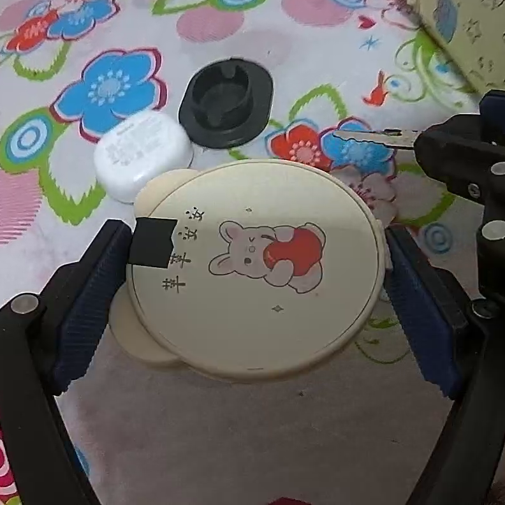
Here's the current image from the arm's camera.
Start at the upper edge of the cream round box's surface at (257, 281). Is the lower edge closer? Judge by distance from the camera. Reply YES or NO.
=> YES
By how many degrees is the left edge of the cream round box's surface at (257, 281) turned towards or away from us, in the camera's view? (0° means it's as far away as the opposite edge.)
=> Away by 4 degrees
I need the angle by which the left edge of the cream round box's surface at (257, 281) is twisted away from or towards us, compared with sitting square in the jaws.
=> Away by 5 degrees
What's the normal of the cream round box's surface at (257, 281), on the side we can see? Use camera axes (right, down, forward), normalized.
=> [-0.07, -0.48, -0.87]
